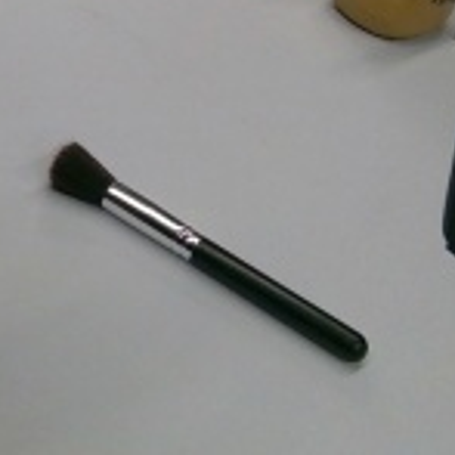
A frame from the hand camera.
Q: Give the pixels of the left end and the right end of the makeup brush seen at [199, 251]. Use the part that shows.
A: [55, 159] and [364, 356]
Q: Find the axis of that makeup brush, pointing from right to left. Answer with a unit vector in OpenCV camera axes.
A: [-0.85, -0.50, 0.16]
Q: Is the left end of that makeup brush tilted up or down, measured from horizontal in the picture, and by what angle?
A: 32° up.
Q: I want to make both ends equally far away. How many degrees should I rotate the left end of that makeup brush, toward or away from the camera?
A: Turn it 11° toward the camera.
